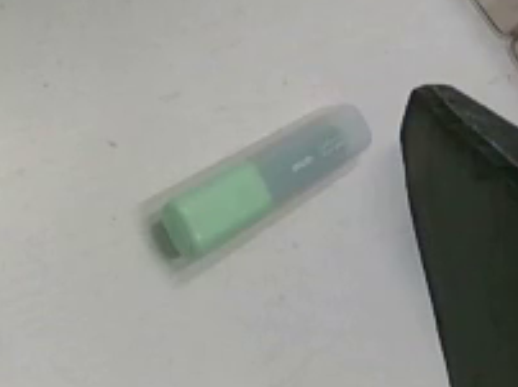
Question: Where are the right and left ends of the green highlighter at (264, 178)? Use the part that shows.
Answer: (364, 119) and (163, 236)

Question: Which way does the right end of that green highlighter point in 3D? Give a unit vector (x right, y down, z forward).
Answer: (0.62, -0.37, 0.69)

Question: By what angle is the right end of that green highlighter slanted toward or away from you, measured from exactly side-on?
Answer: 45 degrees away

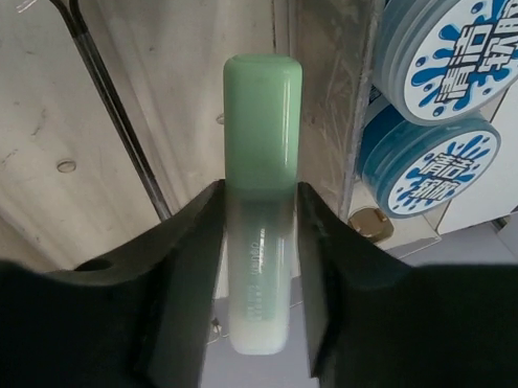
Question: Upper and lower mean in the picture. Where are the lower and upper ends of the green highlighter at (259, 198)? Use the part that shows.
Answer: (260, 354) and (259, 54)

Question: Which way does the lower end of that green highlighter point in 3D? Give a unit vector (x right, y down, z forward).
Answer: (0.00, 0.87, 0.49)

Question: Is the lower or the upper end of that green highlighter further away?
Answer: lower

